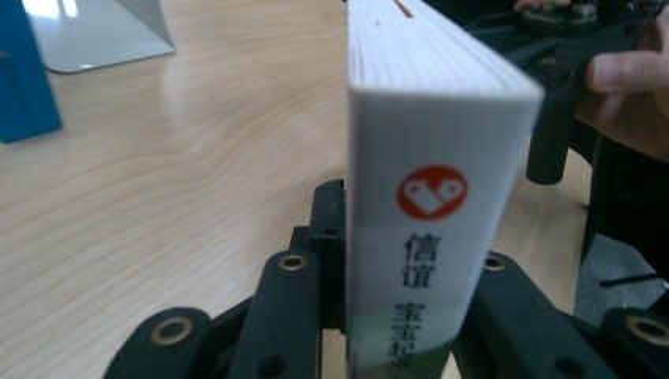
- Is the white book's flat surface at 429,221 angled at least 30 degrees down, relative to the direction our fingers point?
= no
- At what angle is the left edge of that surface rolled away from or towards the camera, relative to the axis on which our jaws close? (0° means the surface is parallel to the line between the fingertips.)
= away by 2 degrees
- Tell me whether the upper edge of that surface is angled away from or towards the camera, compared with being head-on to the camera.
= towards
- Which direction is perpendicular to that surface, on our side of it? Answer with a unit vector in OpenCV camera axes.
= x=-0.04, y=0.60, z=-0.80
